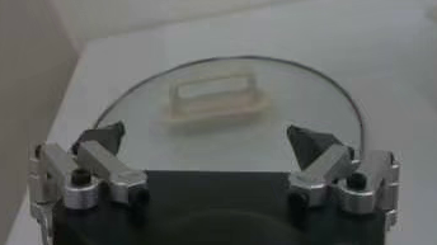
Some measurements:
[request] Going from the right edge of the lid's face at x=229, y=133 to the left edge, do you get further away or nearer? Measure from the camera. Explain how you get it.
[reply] Normal (right, down, forward): (-0.13, -0.77, -0.63)
Result: further away
